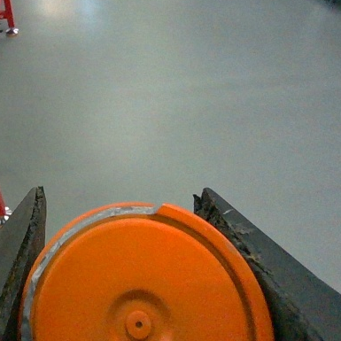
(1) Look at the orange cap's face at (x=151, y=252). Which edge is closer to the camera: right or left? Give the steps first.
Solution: Normal (right, down, forward): [0.21, -0.25, -0.95]
Result: Left.
